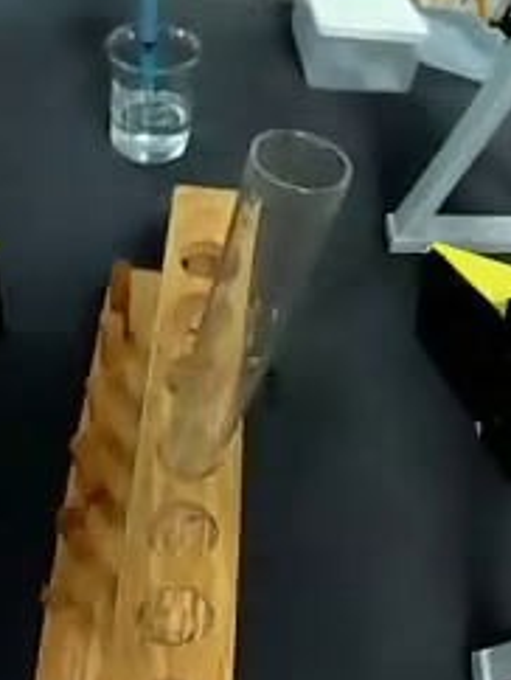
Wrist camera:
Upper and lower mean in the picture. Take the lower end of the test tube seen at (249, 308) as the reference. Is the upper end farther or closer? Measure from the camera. closer
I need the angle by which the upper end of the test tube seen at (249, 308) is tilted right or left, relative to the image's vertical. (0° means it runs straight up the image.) 21 deg right
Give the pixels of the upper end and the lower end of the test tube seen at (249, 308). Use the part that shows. (311, 133) and (180, 477)
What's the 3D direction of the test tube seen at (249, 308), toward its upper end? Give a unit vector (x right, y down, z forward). (0.23, -0.59, -0.78)
